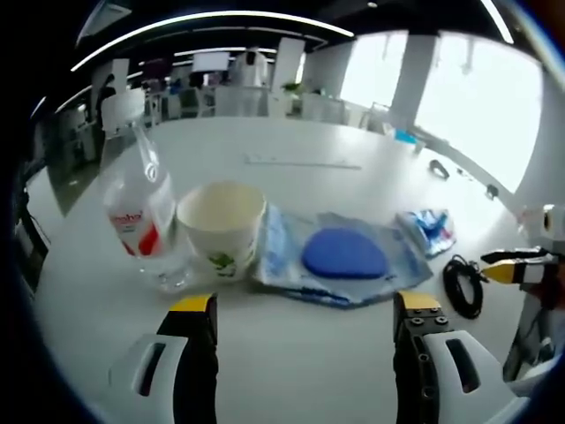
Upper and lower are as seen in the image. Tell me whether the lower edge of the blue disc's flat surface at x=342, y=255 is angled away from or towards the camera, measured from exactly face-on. towards the camera
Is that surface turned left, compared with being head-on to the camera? no
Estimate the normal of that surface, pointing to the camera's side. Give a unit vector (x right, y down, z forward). (0.14, -0.74, -0.66)
